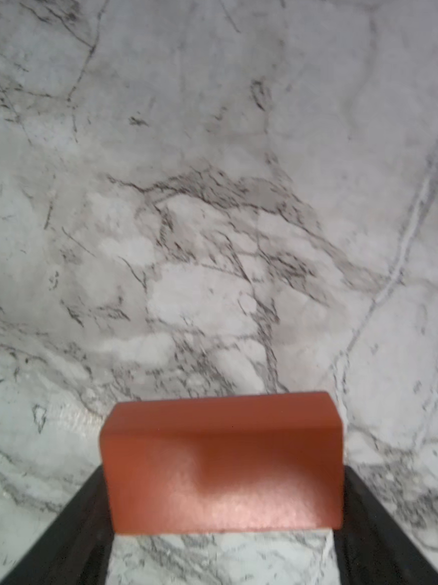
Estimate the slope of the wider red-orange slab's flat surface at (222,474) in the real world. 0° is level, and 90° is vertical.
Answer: 4°
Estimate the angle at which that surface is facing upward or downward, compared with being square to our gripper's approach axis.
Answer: 14° up
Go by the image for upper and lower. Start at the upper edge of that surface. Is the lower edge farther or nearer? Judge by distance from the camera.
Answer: Farther
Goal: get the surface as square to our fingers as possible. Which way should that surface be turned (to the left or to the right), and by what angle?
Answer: Turn it 3° right
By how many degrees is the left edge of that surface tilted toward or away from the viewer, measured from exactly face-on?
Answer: 3° away
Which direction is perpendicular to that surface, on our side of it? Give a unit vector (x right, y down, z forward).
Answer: (-0.05, 0.21, -0.98)
